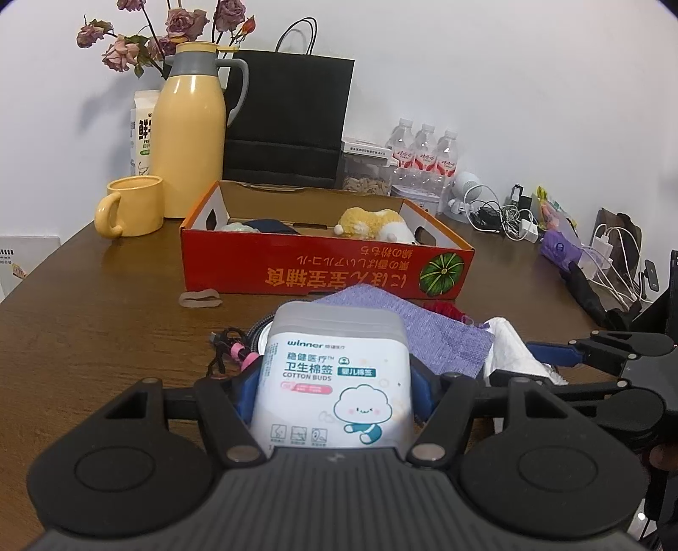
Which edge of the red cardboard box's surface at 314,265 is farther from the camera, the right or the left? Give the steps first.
Normal (right, down, forward): x=0.19, y=0.52, z=-0.83
Result: the right edge

